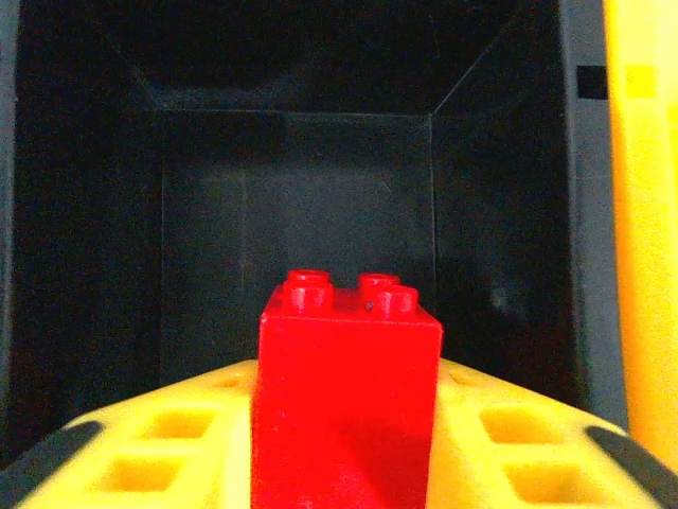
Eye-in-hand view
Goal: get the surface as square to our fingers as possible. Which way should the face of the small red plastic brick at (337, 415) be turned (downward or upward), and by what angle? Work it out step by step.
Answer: Normal (right, down, forward): x=0.04, y=0.15, z=-0.99
Fingers: x=0.02, y=-0.50, z=0.87
Result: Turn it downward by 21°
